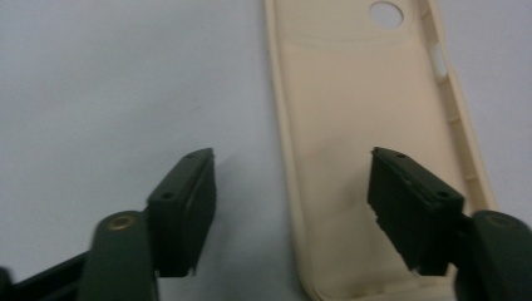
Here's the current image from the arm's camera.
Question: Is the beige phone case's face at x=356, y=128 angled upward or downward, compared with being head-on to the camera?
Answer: upward

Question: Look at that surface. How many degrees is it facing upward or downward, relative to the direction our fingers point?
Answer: 31° upward

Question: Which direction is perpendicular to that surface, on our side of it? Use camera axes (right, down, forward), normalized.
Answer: x=0.05, y=-0.23, z=-0.97

